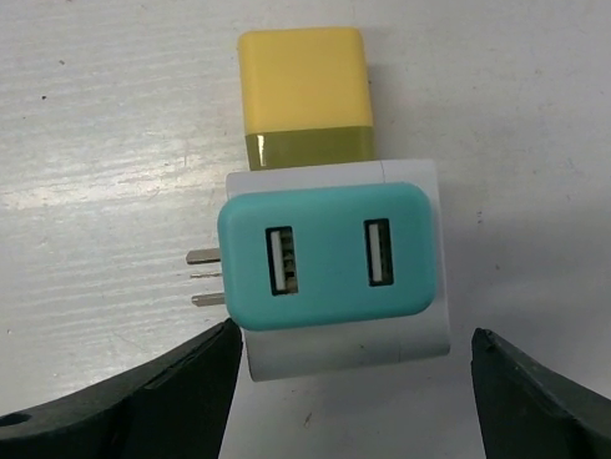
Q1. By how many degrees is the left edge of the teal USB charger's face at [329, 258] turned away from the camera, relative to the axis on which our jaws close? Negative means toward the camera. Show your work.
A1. Normal (right, down, forward): (0.03, -0.02, -1.00)
Line between the fingertips: (0.99, 0.00, -0.15)
Result: -10

